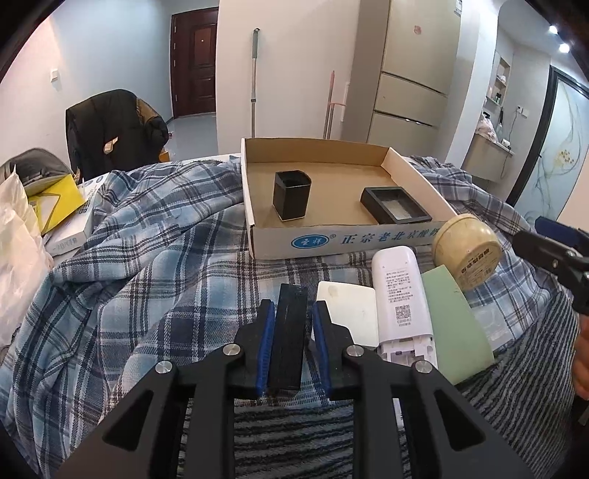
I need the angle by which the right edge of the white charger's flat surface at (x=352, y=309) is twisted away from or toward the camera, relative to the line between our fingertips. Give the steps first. Normal (right, down, forward): x=0.07, y=-0.73, z=-0.69
Line between the fingertips: x=1.00, y=0.01, z=0.01
Result: 3° away
